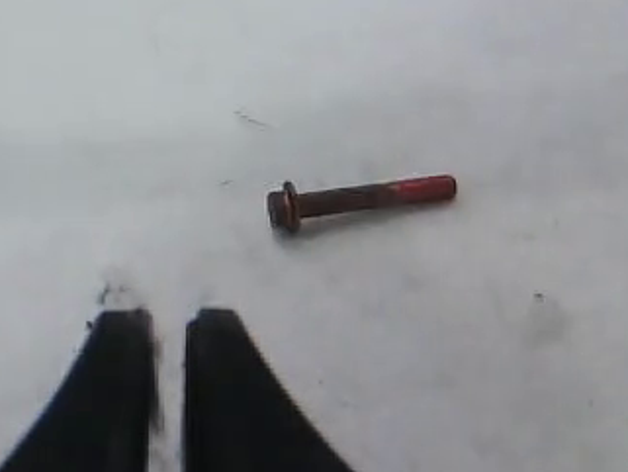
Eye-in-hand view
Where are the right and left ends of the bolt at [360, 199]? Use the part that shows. [456, 186] and [268, 211]
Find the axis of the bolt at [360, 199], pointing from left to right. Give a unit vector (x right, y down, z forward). x=0.98, y=-0.14, z=0.13
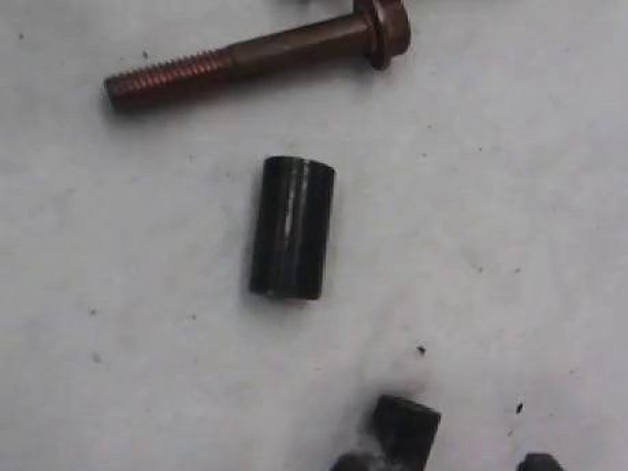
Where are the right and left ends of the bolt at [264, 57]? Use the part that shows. [409, 23] and [107, 94]
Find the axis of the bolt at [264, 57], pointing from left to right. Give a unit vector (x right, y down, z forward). x=0.93, y=-0.32, z=0.18
